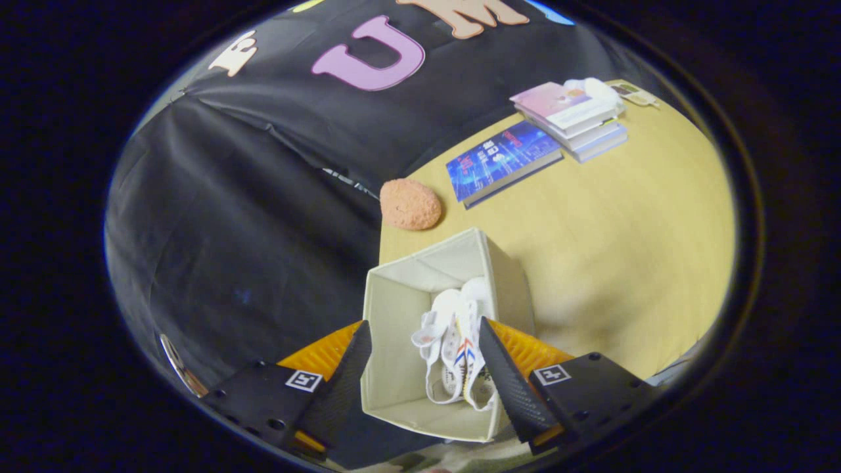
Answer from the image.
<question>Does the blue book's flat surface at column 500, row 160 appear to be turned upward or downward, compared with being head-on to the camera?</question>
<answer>Upward</answer>
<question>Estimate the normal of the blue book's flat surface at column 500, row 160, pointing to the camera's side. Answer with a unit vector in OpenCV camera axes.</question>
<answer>(-0.66, -0.41, -0.63)</answer>
